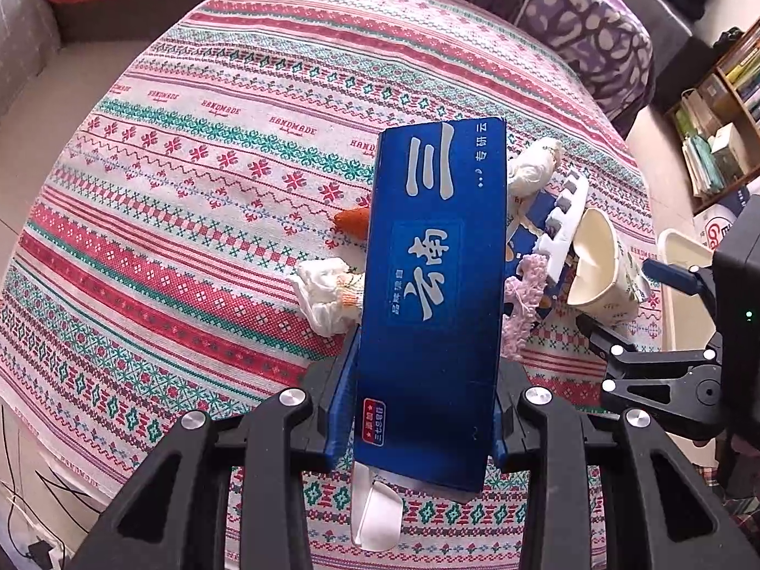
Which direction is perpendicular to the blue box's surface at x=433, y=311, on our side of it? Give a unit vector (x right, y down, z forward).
[-0.43, -0.03, -0.90]
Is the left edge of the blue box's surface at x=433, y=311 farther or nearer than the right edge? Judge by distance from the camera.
farther
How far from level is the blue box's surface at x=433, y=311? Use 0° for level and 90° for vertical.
37°
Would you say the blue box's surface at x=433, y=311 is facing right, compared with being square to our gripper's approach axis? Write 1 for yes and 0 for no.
0
